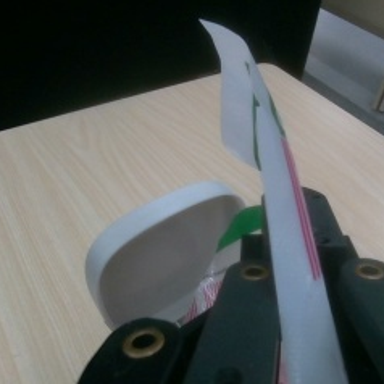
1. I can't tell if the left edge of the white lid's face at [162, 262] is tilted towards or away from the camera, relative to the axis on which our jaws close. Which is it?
Towards the camera
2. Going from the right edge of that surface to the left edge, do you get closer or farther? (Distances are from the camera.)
Closer
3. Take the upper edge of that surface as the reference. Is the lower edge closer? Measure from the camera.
No
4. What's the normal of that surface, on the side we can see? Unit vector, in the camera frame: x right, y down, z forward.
(0.57, 0.59, -0.56)
